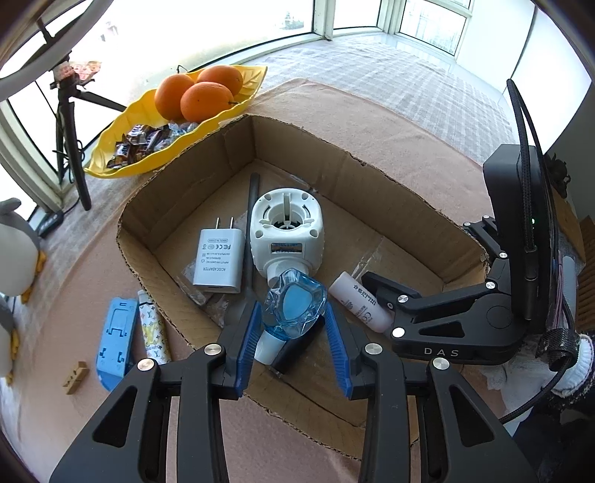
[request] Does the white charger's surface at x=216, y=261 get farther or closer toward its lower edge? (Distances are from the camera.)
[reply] closer
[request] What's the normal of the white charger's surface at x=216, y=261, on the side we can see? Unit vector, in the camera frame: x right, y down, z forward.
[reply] [0.03, -0.43, -0.90]
